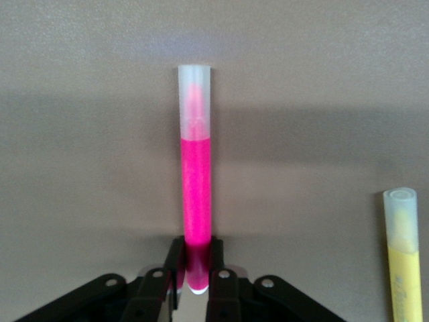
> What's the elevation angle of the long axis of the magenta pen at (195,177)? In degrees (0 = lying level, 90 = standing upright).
3°
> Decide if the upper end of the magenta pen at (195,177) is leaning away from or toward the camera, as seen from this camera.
toward
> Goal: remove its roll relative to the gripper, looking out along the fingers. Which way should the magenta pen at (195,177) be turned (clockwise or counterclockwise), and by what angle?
0°
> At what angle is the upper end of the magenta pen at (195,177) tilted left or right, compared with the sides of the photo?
2° left
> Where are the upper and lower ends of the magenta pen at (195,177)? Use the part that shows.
(192,65) and (199,293)
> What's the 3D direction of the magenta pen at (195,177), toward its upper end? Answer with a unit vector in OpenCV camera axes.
(-0.01, -0.97, -0.25)
